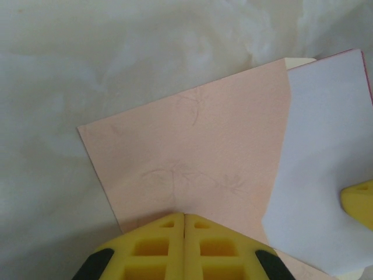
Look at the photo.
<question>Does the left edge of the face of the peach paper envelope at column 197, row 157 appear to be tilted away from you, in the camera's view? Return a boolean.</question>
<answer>False</answer>
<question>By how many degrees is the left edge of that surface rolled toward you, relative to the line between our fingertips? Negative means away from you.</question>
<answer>28</answer>
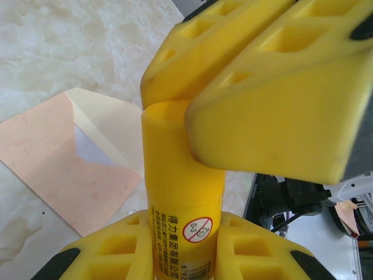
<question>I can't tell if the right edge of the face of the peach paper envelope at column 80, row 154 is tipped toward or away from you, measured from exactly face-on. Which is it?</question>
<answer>Away from me.</answer>
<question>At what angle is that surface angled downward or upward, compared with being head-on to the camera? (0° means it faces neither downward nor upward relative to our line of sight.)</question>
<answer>Upward by 20 degrees.</answer>
